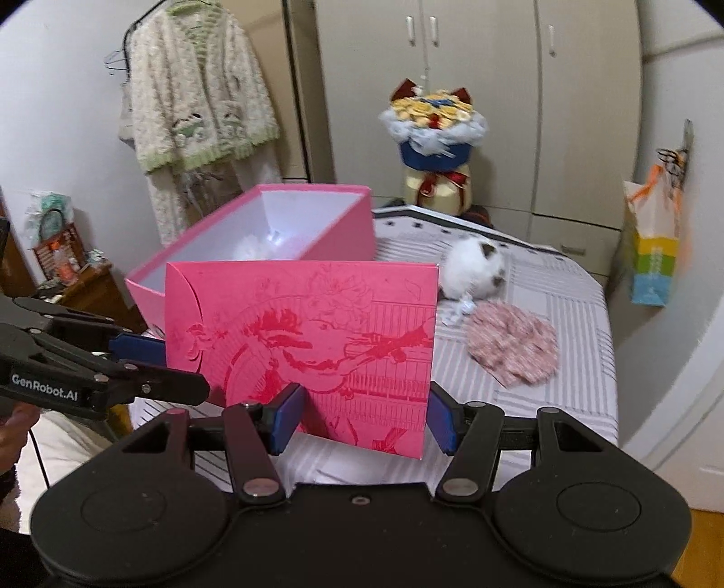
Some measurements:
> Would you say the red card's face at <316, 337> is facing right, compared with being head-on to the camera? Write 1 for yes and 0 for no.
0
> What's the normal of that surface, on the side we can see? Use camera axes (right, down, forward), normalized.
(-0.35, 0.01, -0.94)
